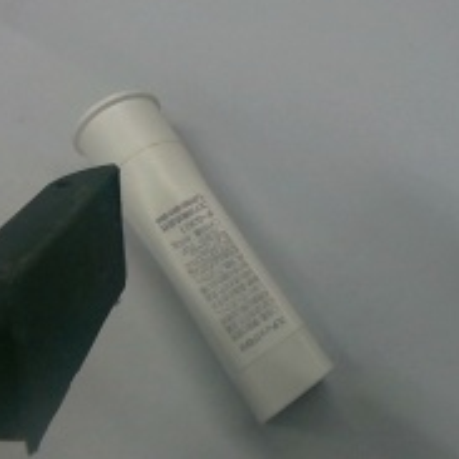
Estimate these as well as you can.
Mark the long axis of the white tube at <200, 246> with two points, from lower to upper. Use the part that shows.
<295, 399> and <108, 96>
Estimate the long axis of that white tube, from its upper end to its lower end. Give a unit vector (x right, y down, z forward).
(0.53, 0.82, -0.23)
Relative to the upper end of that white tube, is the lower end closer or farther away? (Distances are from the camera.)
Closer
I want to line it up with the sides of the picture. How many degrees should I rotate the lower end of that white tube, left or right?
Turn it left by 32°
